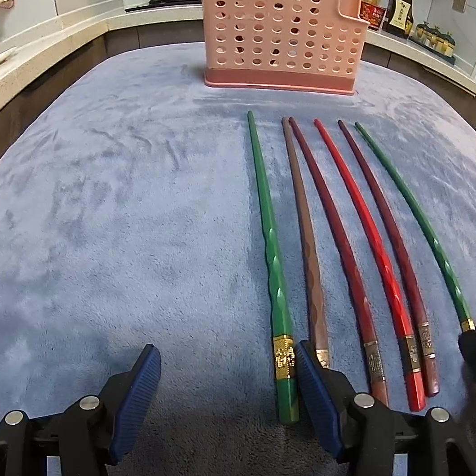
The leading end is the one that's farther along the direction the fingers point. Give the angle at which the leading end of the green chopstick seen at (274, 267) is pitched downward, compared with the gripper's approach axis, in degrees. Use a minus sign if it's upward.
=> -45
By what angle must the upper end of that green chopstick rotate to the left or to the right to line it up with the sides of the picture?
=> Turn it to the right by 7 degrees.
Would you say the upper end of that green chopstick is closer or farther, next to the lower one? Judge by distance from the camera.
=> Farther.
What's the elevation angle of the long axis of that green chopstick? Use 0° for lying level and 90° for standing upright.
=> 1 degree.
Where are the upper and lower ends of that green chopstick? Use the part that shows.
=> (249, 111) and (288, 424)
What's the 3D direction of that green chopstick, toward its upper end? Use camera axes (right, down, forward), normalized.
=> x=-0.04, y=-0.79, z=0.61
